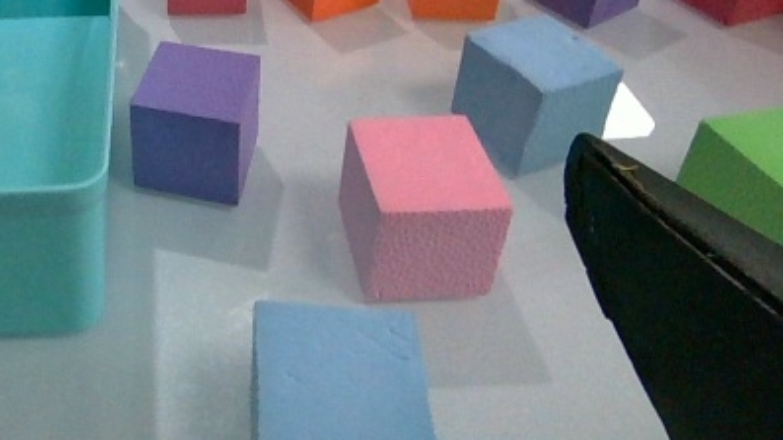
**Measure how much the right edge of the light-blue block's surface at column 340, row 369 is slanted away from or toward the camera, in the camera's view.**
8 degrees away

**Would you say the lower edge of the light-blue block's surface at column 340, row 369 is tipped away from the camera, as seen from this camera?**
No

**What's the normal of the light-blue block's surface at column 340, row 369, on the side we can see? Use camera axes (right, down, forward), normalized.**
x=0.14, y=-0.69, z=-0.71

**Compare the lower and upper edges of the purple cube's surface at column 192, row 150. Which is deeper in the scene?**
Lower

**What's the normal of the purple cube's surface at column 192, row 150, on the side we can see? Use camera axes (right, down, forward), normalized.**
x=-0.06, y=0.74, z=-0.67

